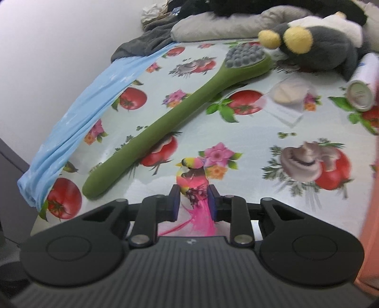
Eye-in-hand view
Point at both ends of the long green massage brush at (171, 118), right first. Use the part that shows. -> (264, 49) and (85, 196)
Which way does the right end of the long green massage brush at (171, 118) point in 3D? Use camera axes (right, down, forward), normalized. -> (0.73, -0.66, 0.17)
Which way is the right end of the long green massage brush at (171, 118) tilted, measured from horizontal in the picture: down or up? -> up
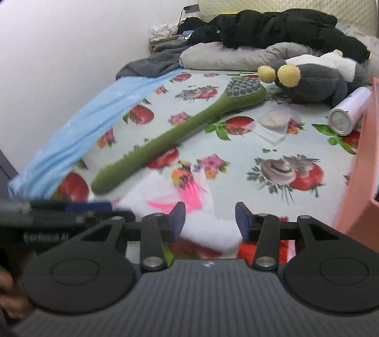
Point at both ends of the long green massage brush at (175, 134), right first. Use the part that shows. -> (261, 83) and (93, 192)
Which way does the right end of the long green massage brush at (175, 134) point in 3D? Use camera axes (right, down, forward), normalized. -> (0.77, -0.57, 0.27)
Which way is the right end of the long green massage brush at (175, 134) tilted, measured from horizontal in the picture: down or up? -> up
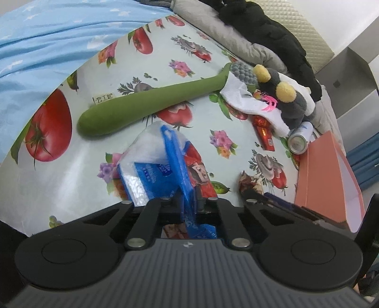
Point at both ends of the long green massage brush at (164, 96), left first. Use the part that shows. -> (80, 136) and (253, 67)
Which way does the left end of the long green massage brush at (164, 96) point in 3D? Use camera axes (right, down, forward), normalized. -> (-0.58, 0.49, -0.65)
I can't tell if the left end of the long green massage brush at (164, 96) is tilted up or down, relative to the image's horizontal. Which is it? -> down
